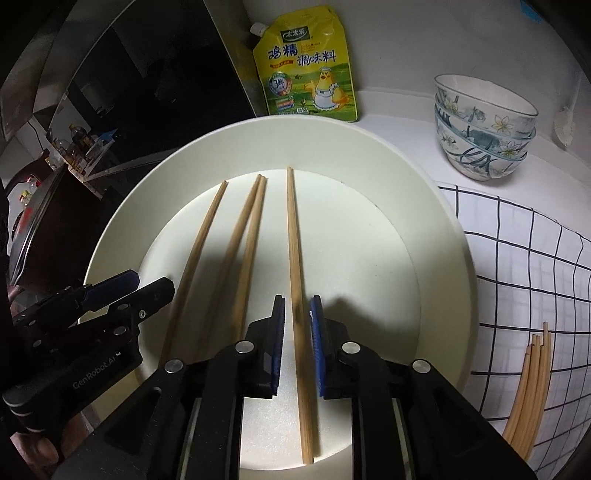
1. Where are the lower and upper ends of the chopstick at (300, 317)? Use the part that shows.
(312, 464) and (289, 167)
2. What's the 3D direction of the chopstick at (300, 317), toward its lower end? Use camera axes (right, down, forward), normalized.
[0.07, 0.85, -0.52]
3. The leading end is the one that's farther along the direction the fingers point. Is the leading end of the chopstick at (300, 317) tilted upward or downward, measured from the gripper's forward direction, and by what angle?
47° upward.
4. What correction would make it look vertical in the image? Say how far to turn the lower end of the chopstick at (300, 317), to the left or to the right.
Turn it 5° to the left.
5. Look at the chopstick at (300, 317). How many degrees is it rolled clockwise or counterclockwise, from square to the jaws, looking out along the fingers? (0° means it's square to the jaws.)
6° counterclockwise.
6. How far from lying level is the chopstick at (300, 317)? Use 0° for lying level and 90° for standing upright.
0°.
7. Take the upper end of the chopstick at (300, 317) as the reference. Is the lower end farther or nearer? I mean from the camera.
Nearer.
